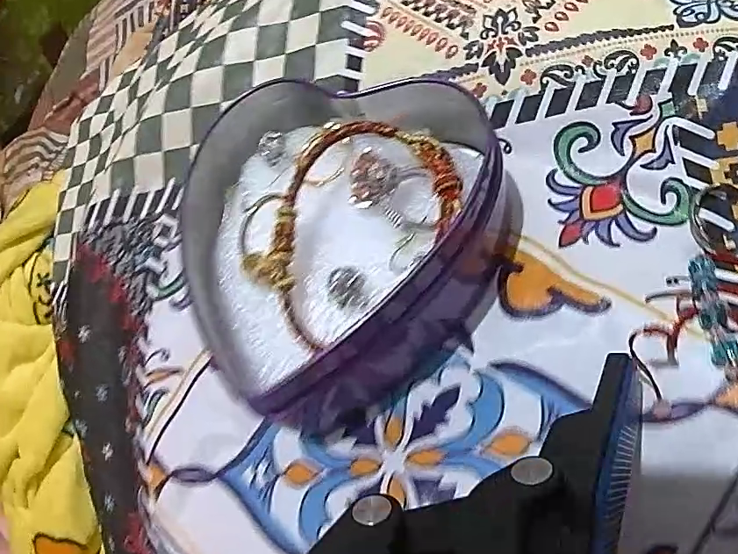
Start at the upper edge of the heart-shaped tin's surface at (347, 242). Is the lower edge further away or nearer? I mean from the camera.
nearer
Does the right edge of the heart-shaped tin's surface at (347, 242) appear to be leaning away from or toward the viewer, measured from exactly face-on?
toward the viewer
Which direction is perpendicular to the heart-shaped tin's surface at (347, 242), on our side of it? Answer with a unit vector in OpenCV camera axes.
[-0.34, -0.42, -0.84]
